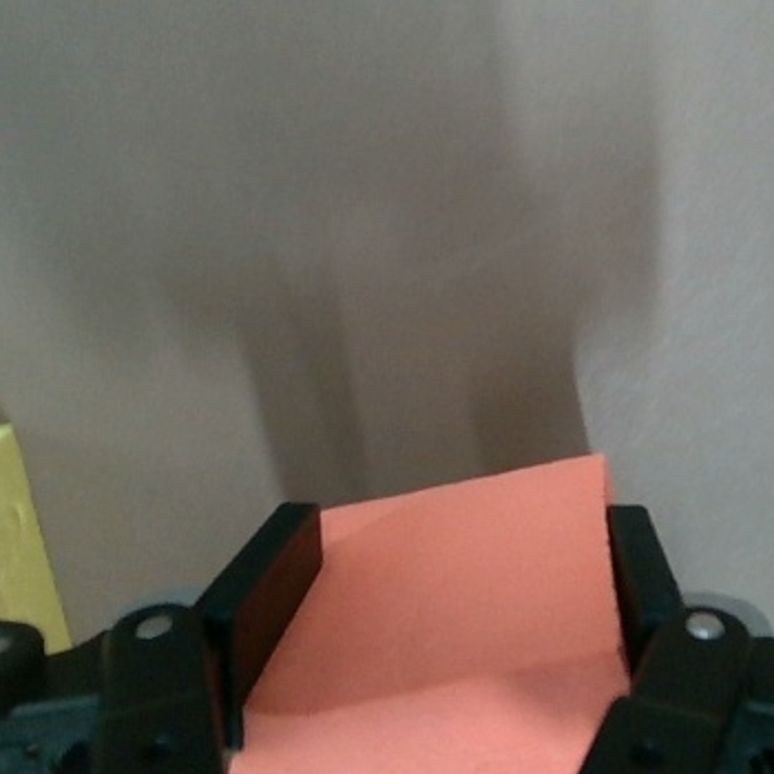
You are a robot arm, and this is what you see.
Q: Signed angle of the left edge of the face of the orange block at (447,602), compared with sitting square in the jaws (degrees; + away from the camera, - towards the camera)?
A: 12
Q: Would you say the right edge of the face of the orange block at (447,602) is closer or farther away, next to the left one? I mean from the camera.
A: closer
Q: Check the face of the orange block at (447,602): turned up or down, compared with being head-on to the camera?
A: up
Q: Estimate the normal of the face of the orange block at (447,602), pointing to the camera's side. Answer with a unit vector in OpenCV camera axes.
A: [-0.27, -0.89, -0.36]
